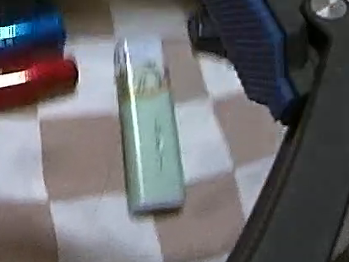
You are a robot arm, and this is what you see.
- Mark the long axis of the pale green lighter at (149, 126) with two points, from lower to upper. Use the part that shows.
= (161, 215) and (134, 35)
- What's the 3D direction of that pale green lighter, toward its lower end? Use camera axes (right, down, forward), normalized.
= x=0.19, y=0.94, z=-0.28
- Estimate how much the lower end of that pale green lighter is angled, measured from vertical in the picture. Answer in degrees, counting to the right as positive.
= 8
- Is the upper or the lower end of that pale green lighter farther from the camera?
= Upper.
